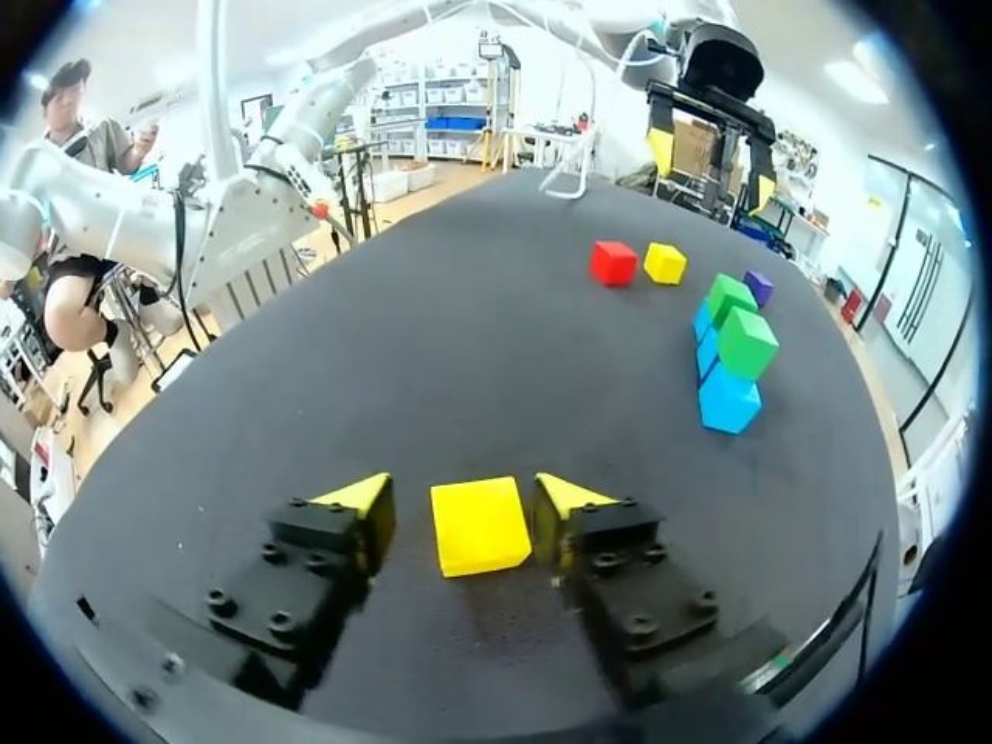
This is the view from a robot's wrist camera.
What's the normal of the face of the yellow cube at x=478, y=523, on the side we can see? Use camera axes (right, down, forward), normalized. [0.07, -0.68, -0.73]
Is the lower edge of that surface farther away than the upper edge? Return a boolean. false
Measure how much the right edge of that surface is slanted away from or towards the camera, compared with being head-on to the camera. away by 2°
